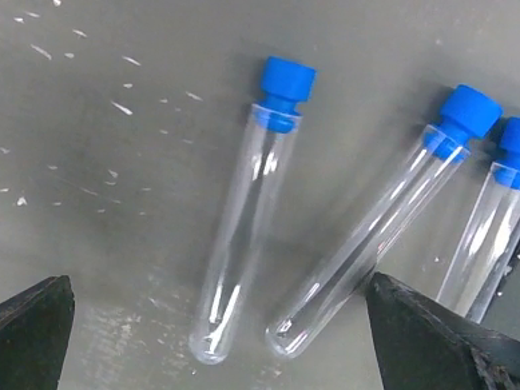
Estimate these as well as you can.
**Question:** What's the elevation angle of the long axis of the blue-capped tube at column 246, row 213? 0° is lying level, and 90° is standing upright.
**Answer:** 2 deg

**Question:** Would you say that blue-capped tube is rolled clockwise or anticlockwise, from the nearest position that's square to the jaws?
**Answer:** clockwise

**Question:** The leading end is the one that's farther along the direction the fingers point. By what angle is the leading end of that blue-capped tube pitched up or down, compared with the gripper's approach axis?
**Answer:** up by 60 deg

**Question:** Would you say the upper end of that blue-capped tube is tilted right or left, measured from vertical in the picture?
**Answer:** right

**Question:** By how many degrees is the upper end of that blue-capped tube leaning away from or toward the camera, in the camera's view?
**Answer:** toward the camera by 20 deg

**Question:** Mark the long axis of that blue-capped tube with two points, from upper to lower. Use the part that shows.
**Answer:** column 291, row 61 and column 202, row 362

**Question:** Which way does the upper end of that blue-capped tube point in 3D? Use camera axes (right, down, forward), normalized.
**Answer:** (0.27, -0.92, -0.27)

